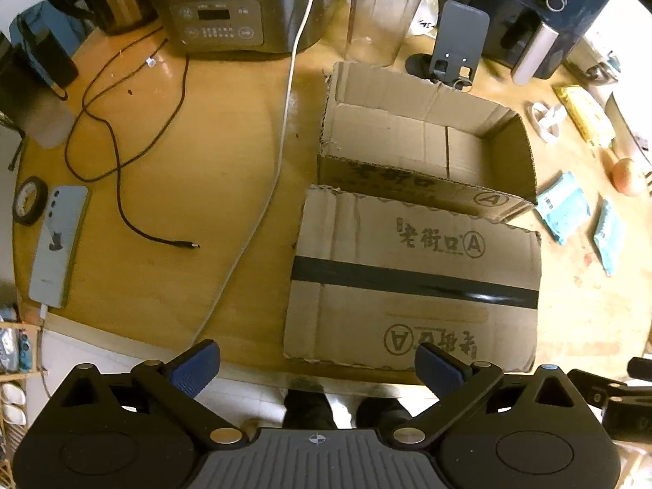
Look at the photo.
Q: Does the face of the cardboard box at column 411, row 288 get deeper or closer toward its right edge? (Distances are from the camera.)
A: Deeper.
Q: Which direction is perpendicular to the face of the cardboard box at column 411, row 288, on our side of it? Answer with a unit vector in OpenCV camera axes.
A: (0.09, -0.25, -0.96)
